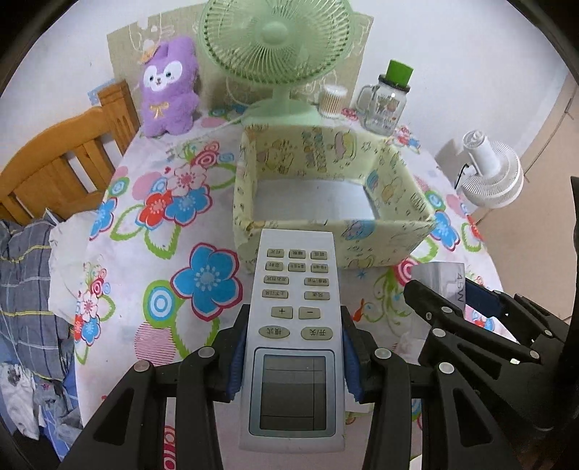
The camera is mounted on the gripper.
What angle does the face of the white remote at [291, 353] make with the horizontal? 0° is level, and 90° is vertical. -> 11°.
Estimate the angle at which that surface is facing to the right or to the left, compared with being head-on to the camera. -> 2° right.
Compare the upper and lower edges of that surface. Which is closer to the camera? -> Lower.
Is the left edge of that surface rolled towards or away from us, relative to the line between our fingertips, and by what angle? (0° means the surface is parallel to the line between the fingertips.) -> 2° towards.
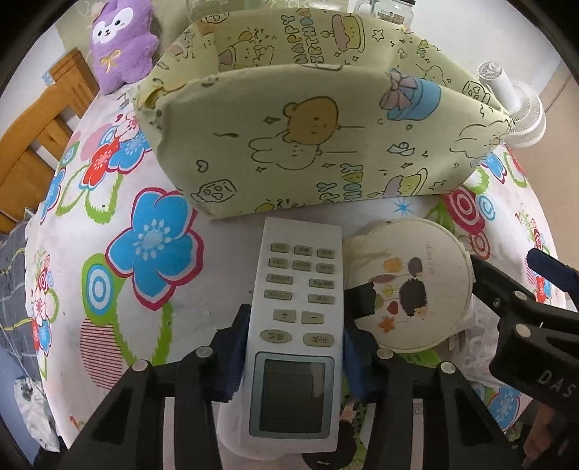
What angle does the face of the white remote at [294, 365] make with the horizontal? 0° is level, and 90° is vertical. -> 16°.
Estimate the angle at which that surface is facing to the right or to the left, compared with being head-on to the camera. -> 4° right.
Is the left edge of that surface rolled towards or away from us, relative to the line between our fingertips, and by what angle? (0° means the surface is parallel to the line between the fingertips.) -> 3° towards.
